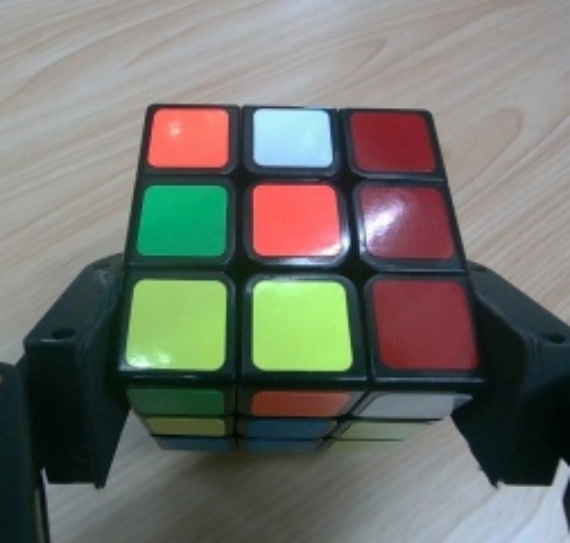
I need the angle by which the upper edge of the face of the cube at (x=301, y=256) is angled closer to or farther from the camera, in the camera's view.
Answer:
28° farther
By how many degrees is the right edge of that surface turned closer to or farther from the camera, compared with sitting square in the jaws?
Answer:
1° farther
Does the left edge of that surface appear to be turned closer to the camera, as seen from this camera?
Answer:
yes
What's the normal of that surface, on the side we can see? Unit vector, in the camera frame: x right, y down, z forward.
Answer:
x=0.11, y=-0.44, z=-0.89
